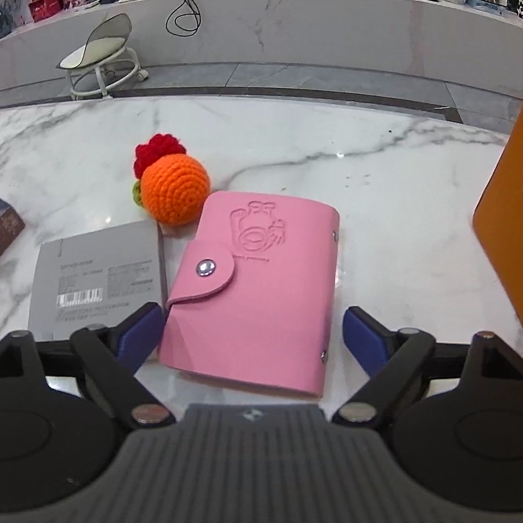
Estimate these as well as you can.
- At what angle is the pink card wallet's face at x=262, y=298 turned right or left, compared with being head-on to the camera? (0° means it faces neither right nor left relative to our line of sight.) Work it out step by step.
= Normal (right, down, forward): x=-0.01, y=-0.52, z=-0.85
Result: Left by 1°
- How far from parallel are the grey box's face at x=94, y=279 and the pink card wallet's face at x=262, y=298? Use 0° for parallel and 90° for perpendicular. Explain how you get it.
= Normal (right, down, forward): x=-0.05, y=-0.54, z=-0.84
Other normal: x=-0.01, y=-0.52, z=-0.85
Result: 3°
